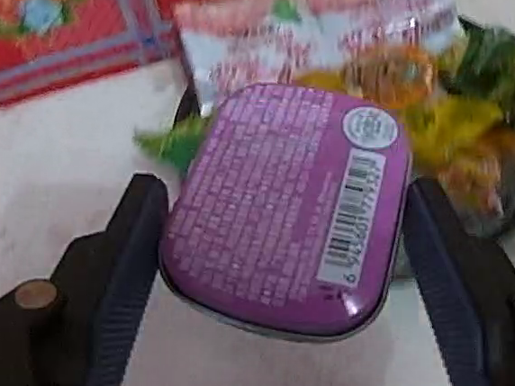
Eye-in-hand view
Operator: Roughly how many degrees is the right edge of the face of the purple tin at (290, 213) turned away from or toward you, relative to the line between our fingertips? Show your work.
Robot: Normal (right, down, forward): x=-0.05, y=-0.48, z=-0.88
Line between the fingertips: x=1.00, y=0.01, z=-0.03
Result: toward by 2 degrees
